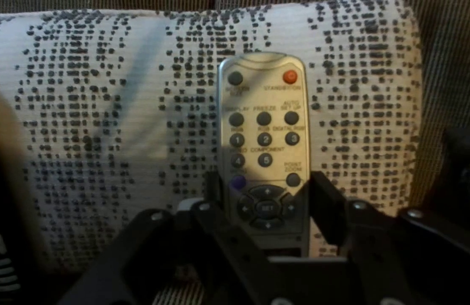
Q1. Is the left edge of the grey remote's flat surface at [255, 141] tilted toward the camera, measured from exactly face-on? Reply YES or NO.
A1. YES

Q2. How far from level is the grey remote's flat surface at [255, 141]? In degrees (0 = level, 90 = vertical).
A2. 8 degrees

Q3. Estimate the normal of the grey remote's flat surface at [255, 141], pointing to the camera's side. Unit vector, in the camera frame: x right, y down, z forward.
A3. (0.08, 0.00, -1.00)

